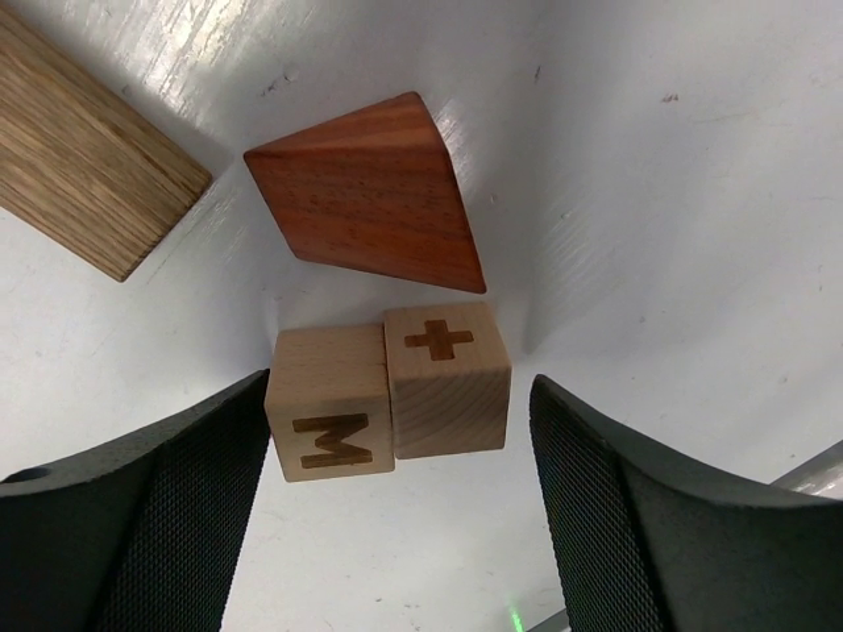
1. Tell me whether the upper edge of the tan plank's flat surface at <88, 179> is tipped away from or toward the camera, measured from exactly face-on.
Toward the camera.
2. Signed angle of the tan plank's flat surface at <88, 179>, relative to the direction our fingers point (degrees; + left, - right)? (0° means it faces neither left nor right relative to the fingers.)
-7
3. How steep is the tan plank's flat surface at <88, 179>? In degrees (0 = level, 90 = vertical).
1 deg.
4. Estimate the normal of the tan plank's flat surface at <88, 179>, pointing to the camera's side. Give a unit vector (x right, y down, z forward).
(0.11, 0.55, -0.83)
